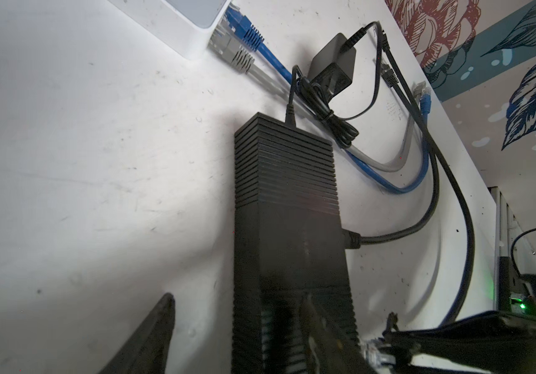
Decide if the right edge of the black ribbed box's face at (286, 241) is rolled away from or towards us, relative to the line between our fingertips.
away

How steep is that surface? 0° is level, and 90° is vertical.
1 deg

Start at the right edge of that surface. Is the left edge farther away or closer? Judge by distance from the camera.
closer

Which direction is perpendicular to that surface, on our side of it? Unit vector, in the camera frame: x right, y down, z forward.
[0.60, -0.25, -0.76]

